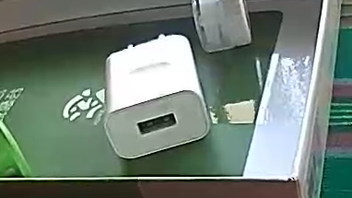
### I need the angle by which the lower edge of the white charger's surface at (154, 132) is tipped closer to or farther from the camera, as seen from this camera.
farther from the camera by 36°

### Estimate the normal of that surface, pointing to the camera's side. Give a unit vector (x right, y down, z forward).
[0.10, 0.54, -0.84]

